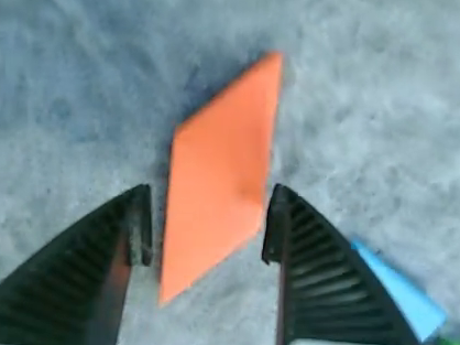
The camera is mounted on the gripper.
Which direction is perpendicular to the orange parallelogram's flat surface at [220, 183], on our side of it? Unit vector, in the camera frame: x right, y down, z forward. [0.17, 0.35, -0.92]
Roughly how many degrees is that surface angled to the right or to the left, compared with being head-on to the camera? Right by 9°.
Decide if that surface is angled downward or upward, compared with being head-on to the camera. Down.
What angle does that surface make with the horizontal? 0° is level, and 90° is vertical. 3°.
